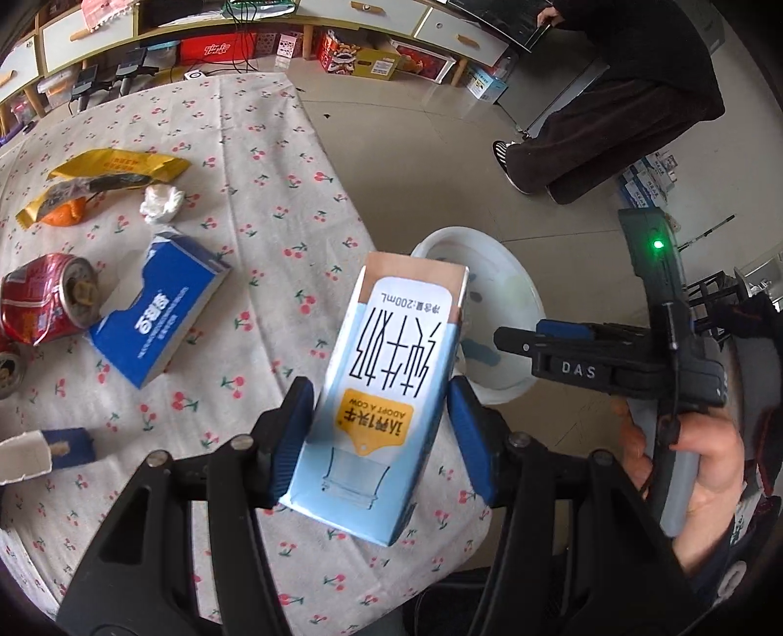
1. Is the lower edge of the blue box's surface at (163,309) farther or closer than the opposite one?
Closer.
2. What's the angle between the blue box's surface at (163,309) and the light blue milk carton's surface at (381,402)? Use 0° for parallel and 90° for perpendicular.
30°.
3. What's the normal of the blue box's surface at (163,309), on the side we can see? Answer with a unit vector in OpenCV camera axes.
(0.40, -0.29, -0.87)
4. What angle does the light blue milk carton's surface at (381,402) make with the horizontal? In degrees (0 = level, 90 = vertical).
28°.
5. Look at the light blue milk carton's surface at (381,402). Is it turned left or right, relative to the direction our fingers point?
Left.
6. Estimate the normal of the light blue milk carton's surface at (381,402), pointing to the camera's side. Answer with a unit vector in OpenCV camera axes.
(-0.10, -0.39, -0.91)
